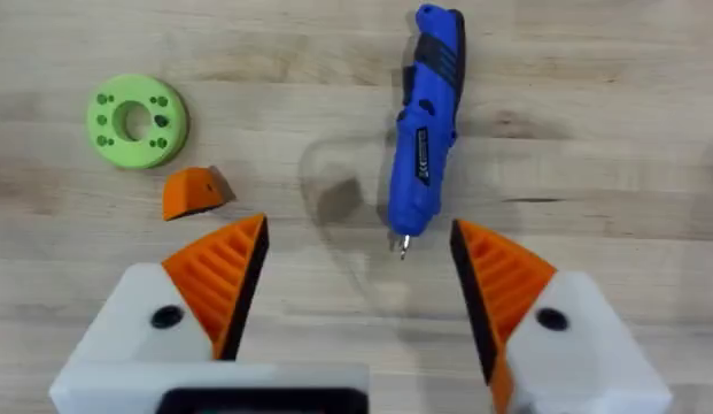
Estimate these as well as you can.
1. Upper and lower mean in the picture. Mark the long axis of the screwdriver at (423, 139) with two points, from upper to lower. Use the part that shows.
(448, 6) and (400, 258)
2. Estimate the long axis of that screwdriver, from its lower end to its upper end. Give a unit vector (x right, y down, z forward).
(0.18, -0.98, -0.04)
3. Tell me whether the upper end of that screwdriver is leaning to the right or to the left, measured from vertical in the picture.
right
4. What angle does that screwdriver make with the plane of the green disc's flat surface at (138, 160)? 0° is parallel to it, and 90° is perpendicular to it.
2°
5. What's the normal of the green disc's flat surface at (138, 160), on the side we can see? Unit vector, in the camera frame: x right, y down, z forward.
(-0.01, 0.07, -1.00)
